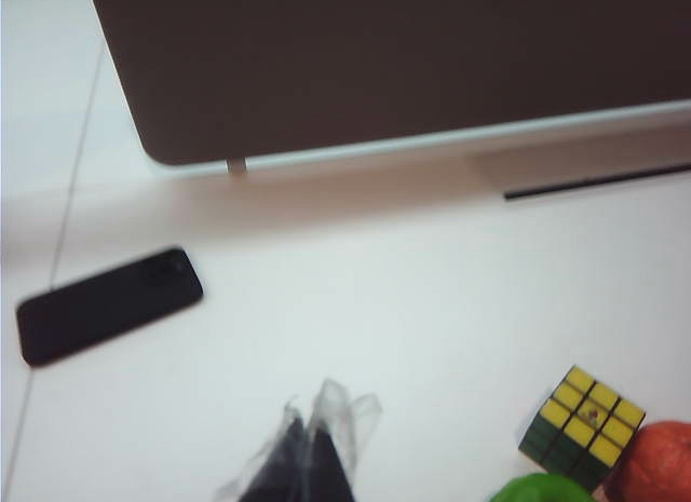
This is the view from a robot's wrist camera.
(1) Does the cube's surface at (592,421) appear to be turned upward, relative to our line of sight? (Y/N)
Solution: Y
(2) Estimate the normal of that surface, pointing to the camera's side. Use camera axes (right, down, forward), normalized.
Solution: (-0.03, -0.72, -0.70)
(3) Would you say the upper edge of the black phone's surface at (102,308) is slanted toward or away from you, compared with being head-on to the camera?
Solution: away
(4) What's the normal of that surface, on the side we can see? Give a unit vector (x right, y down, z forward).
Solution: (-0.01, -0.70, -0.71)
